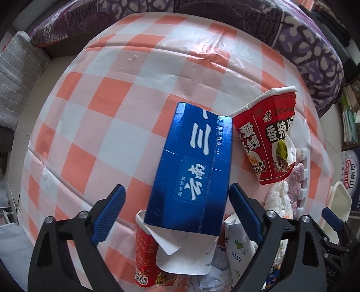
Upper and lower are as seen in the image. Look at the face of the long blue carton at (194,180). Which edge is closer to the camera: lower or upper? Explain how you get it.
Normal (right, down, forward): [0.17, -0.44, -0.88]
Result: Lower
